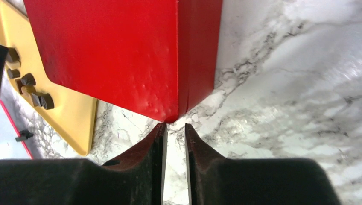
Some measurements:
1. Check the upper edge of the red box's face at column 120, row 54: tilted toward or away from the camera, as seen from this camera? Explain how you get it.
Normal (right, down, forward): [-0.53, 0.33, -0.78]
Result: toward
